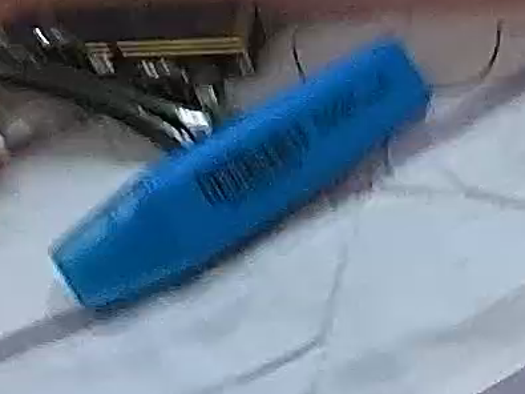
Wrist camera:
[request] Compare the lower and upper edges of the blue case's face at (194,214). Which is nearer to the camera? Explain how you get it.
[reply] Normal (right, down, forward): [0.18, 0.14, -0.97]
Result: upper
